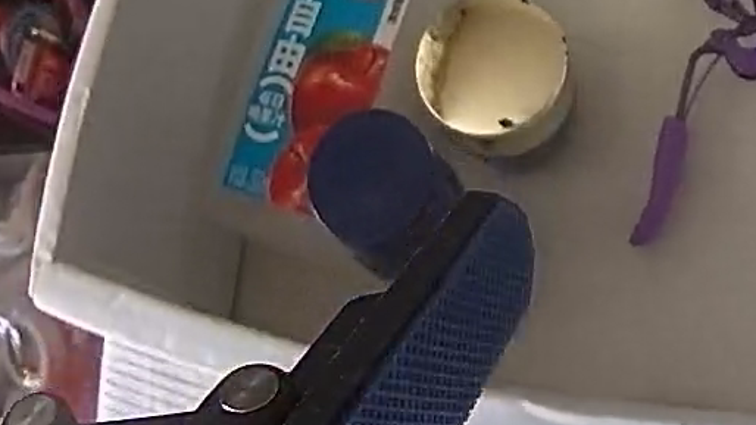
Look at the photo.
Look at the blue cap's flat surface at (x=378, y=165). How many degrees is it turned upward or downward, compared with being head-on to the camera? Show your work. Normal (right, down, forward): [-0.28, -0.30, -0.91]
Result: Up by 21 degrees
